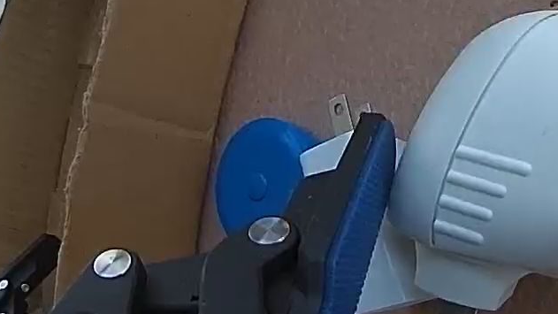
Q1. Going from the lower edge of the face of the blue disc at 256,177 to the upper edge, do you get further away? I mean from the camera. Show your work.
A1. Normal (right, down, forward): [-0.70, -0.16, -0.70]
Result: yes

